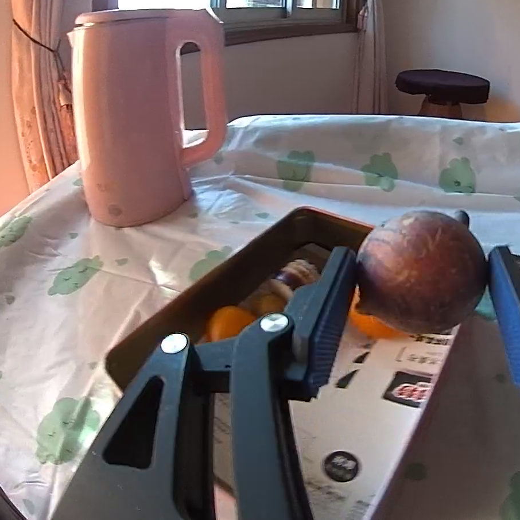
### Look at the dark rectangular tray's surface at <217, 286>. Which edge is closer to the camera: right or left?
left

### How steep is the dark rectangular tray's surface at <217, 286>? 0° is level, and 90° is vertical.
87°

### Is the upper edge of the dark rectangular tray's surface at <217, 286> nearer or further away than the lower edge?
nearer

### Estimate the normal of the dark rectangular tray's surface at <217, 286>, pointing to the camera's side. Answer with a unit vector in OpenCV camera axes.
x=0.72, y=0.30, z=-0.63

